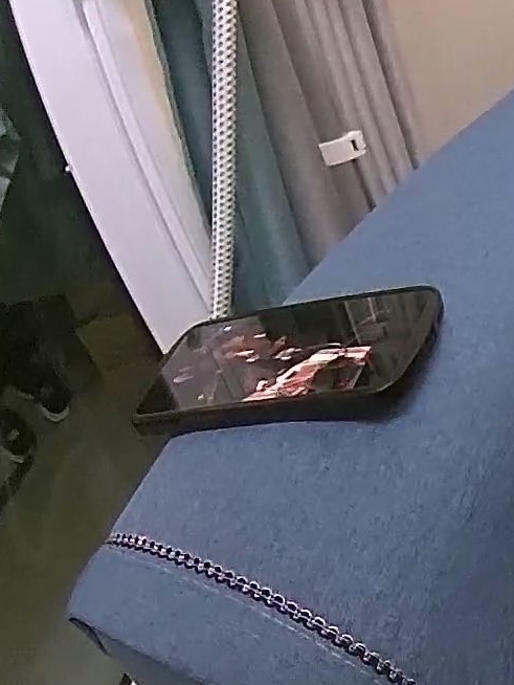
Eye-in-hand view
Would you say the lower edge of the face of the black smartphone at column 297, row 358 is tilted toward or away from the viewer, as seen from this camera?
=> Toward
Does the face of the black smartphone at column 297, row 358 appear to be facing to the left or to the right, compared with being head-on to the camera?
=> Left
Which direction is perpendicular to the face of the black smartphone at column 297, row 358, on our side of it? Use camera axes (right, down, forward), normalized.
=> x=-0.42, y=-0.78, z=-0.47
